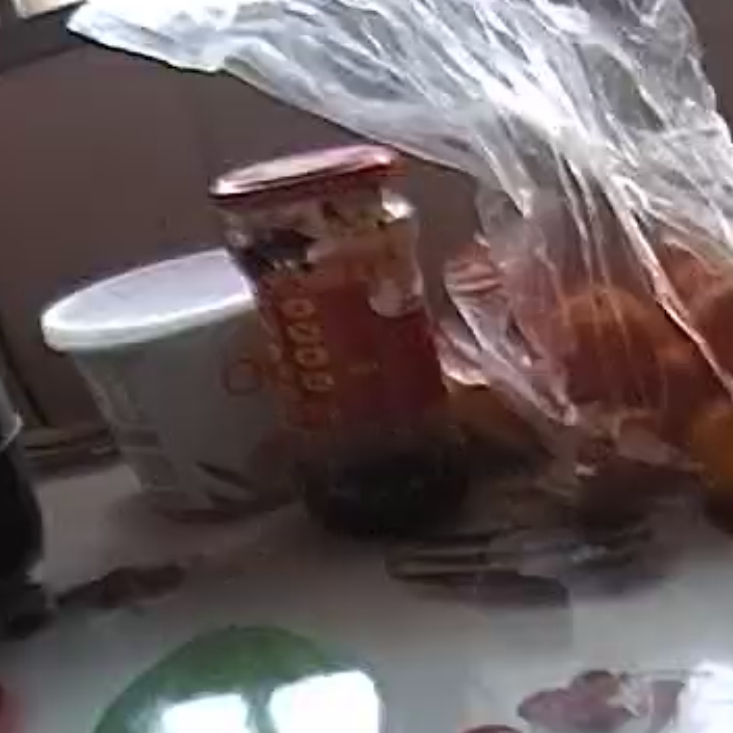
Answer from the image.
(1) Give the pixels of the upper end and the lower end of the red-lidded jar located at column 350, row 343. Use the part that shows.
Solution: column 293, row 155 and column 399, row 535
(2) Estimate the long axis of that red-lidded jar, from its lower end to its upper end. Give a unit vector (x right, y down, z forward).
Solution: x=-0.22, y=-0.93, z=-0.29
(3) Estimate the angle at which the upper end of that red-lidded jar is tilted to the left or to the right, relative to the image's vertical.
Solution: 16° left
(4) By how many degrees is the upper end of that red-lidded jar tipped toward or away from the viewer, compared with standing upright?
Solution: 1° away
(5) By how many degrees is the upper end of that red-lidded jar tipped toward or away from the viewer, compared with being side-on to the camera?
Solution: 16° toward
